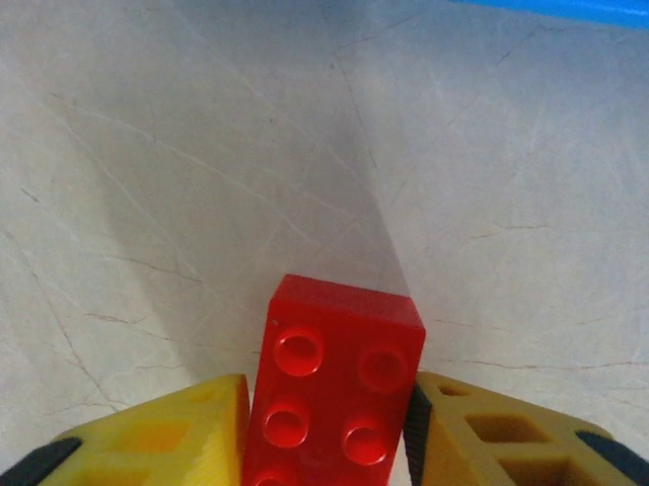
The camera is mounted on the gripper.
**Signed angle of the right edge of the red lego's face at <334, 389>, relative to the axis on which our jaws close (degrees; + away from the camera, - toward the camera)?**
-3

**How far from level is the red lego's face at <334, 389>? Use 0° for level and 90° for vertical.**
5°

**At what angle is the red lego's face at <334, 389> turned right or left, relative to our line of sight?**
left by 2°

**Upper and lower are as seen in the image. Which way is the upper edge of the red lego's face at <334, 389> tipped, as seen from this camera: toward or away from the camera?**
toward

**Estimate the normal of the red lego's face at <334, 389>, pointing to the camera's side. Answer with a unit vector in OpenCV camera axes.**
[-0.05, 0.11, -0.99]

